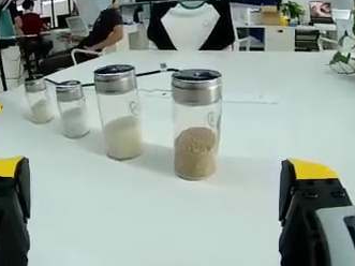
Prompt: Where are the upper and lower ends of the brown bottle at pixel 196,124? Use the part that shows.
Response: 196,69 and 194,179

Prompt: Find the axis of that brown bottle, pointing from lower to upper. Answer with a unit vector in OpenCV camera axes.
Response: (-0.01, -0.88, -0.48)

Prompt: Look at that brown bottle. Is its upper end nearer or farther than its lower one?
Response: Nearer.

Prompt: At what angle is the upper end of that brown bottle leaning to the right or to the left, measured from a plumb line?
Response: Right by 1°.

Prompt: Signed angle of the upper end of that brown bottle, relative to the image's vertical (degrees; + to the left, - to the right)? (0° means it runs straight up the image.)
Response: -1

